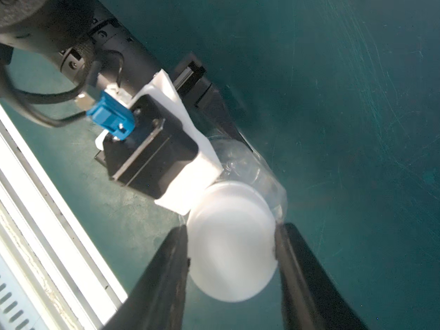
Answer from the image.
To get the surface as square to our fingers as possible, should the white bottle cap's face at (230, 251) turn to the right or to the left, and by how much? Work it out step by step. Normal (right, down, forward): (-0.08, 0.06, -1.00)
Fingers: (0.03, -0.64, 0.77)
Result: turn it right by 4°
